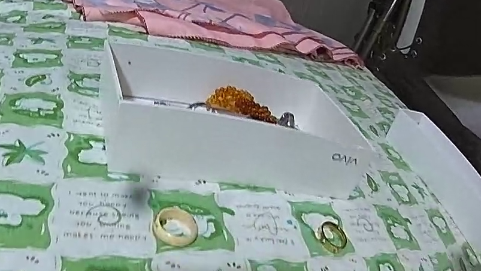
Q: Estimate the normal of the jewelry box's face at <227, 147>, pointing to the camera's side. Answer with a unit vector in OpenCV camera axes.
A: [0.33, 0.56, -0.76]
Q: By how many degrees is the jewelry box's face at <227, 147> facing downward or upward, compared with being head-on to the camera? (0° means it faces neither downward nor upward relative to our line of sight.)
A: 38 deg down
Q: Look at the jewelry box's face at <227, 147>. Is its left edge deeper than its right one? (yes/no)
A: no
